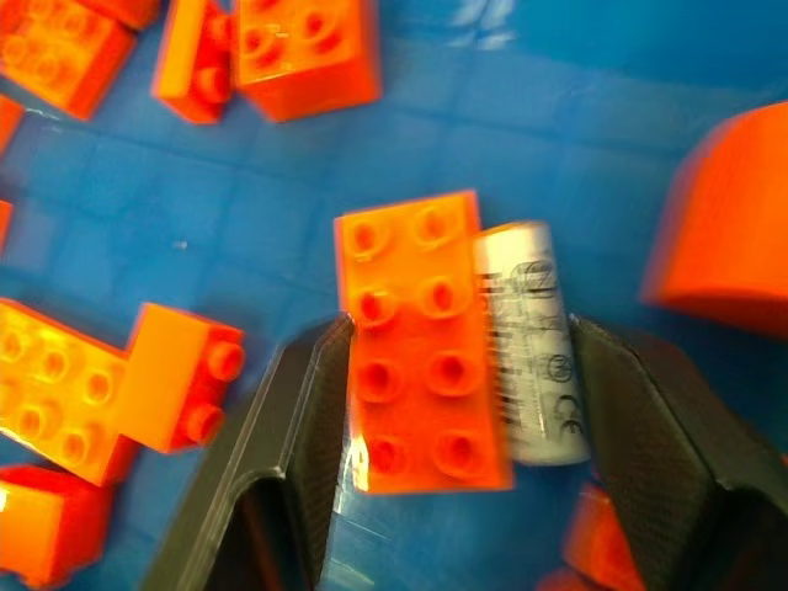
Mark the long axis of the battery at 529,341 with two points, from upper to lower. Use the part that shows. 508,225 and 552,465
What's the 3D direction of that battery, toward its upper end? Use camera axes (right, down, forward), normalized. (-0.13, -0.97, 0.19)
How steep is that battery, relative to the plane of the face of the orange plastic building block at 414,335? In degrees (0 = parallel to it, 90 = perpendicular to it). 1°
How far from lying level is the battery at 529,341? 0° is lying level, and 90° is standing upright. 1°
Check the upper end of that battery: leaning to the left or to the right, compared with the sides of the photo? left
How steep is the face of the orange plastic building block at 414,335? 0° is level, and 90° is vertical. 1°
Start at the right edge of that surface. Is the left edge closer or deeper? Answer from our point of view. deeper
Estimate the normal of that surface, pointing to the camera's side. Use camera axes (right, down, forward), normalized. (-0.25, -0.18, -0.95)
